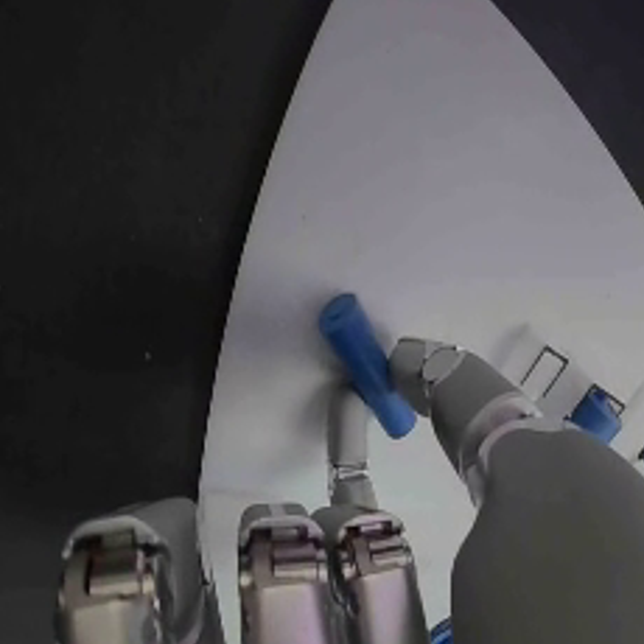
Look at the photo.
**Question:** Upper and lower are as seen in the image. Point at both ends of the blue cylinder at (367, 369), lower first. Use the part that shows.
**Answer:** (401, 436) and (333, 300)

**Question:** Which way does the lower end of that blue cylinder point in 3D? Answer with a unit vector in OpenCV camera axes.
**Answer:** x=0.50, y=0.75, z=0.45

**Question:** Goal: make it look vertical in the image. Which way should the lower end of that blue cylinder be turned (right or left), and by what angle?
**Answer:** Turn it 27° left.

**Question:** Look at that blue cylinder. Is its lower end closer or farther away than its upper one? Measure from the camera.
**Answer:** Farther away.

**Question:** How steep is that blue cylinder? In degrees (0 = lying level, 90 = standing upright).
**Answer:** 3°.

